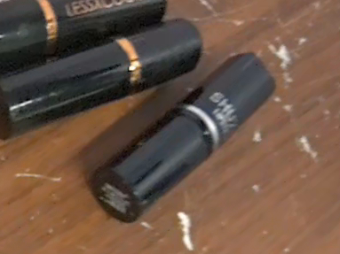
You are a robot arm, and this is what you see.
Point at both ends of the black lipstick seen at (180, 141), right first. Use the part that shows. (264, 65) and (104, 209)
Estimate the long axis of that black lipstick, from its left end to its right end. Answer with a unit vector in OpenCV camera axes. x=0.59, y=-0.51, z=0.62
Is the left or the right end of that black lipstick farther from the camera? the right end
